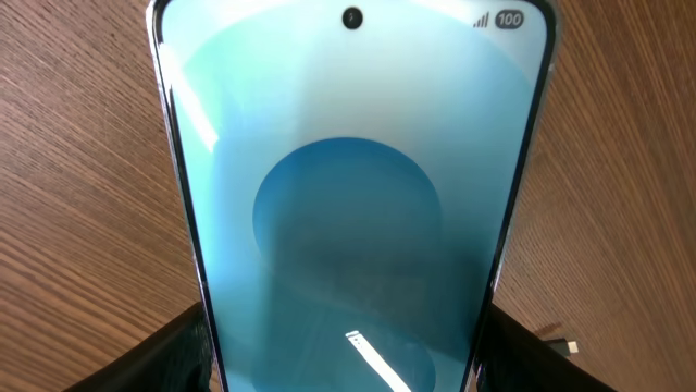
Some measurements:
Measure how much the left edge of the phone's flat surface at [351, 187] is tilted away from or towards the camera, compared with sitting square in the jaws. away from the camera by 1°
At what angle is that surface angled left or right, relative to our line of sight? left by 1°
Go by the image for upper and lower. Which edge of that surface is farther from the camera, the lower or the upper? the lower edge
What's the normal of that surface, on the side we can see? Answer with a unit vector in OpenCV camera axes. (-0.03, 0.39, -0.92)
